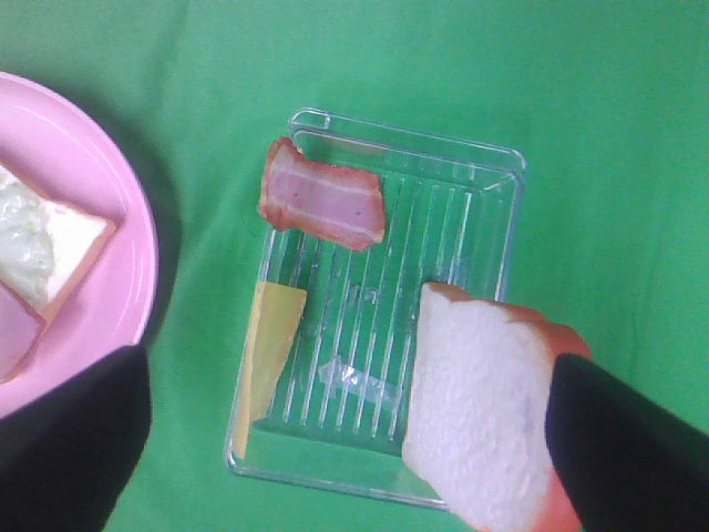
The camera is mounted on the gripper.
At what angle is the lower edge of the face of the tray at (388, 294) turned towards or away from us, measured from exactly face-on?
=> Away from us by 3 degrees
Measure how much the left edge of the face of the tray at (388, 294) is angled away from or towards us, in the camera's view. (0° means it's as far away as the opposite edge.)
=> Towards us by 6 degrees
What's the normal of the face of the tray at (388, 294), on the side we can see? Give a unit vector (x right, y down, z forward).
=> x=0.05, y=0.00, z=-1.00
